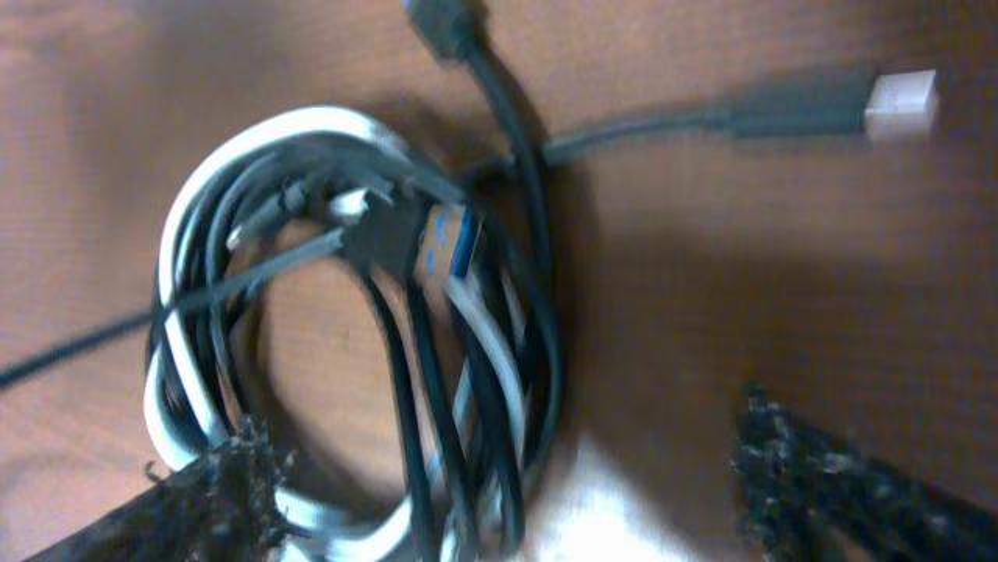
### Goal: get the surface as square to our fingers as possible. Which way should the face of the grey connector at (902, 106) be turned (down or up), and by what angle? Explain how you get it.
Normal (right, down, forward): (-0.44, -0.07, -0.90)
Fingers: (0.00, -0.42, 0.91)
Result: Turn it down by 29 degrees.

